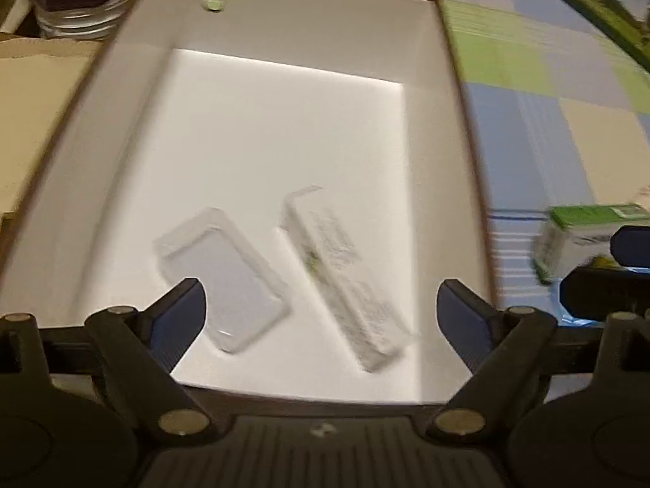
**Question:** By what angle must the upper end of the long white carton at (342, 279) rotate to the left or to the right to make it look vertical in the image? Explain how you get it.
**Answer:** Ends: upper (296, 192); lower (389, 365)
Result: turn it 28 degrees to the right

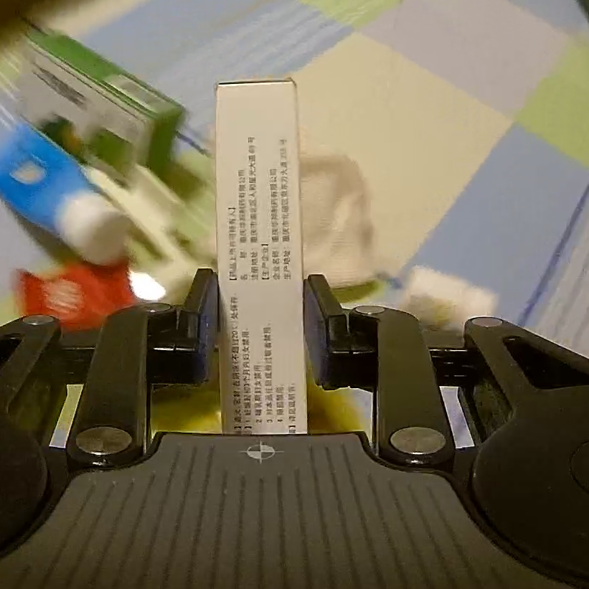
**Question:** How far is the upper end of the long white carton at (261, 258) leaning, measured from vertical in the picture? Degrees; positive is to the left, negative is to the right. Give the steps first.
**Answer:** Ends: upper (256, 79); lower (266, 434)
Result: 2

